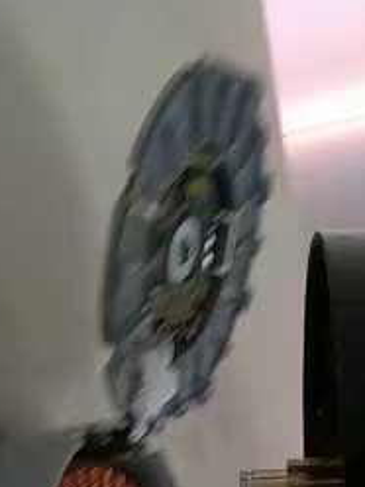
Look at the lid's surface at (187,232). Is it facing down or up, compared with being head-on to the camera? down
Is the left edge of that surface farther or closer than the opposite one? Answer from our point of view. closer
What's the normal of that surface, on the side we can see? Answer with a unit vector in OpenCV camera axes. x=0.71, y=0.22, z=-0.67
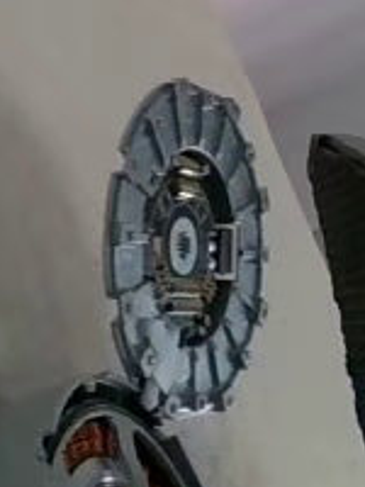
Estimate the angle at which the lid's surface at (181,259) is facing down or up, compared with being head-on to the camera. 0°
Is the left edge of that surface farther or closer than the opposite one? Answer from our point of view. closer
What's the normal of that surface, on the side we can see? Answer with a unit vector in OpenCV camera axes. x=0.88, y=-0.01, z=-0.48
